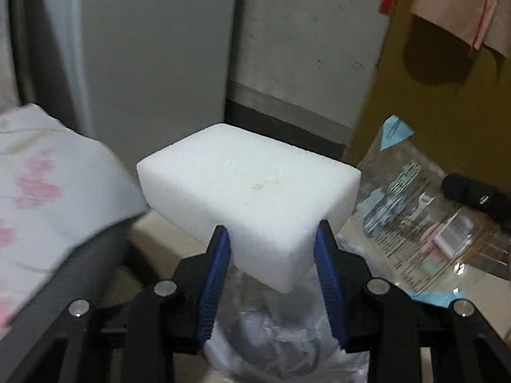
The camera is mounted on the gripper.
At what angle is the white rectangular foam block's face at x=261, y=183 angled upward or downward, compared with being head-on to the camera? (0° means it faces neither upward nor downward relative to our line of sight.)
52 degrees upward
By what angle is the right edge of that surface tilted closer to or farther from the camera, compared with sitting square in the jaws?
1 degree farther from the camera
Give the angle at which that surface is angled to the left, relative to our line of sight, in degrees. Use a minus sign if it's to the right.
-1
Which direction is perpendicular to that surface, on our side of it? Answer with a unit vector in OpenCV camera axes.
[0.00, -0.77, -0.64]
